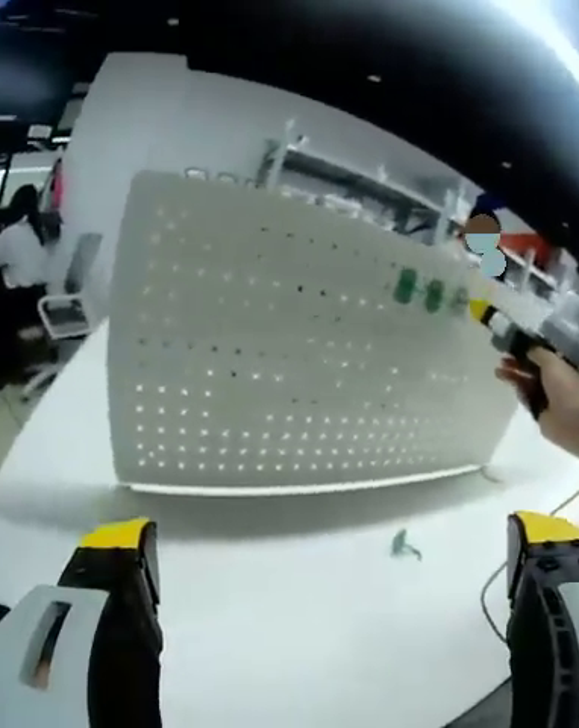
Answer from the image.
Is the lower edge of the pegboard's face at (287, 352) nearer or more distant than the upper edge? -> more distant
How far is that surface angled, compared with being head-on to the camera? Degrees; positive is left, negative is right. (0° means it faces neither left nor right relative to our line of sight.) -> -17
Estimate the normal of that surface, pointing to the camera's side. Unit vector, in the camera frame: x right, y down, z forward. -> (0.27, 0.39, -0.88)
